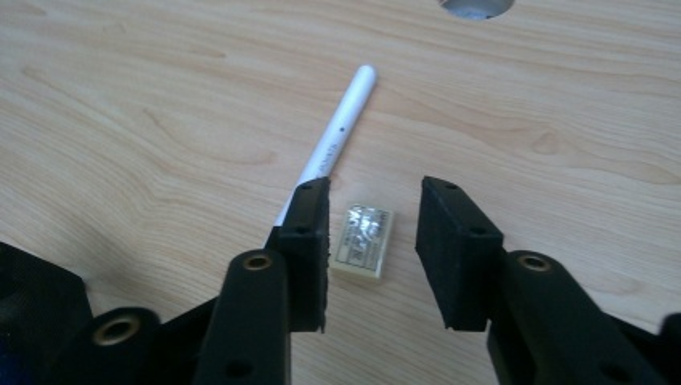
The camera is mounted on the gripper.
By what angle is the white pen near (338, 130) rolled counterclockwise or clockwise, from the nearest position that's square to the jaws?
clockwise by 31°
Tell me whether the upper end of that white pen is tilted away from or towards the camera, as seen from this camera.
away
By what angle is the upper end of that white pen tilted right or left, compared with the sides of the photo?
right by 28°
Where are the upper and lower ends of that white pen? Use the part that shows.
(372, 66) and (305, 190)
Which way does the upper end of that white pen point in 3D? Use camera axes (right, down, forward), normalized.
[0.41, -0.83, 0.39]
